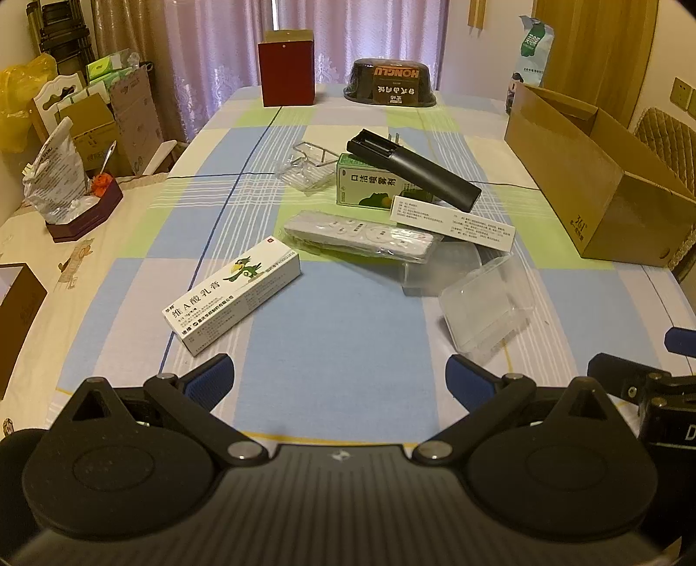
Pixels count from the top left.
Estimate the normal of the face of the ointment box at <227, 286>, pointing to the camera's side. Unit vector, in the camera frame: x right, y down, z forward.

(0.04, -0.65, -0.76)

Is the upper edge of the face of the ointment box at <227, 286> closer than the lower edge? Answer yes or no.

No

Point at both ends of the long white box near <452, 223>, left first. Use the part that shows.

<391, 207> and <513, 242>

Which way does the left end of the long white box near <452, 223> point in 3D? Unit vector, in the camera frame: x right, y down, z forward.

(-0.94, -0.28, 0.20)

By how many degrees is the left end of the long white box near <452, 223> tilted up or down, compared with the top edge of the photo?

16° up

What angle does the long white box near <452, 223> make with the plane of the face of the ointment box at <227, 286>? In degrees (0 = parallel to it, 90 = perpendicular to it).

1°

